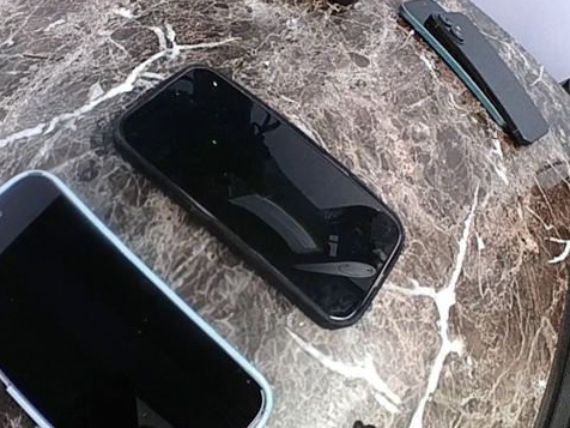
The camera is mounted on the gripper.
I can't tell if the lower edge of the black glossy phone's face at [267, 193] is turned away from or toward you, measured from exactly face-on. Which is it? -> Toward me
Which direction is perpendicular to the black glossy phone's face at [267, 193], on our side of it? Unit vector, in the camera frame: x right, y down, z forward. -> x=0.34, y=-0.41, z=-0.85
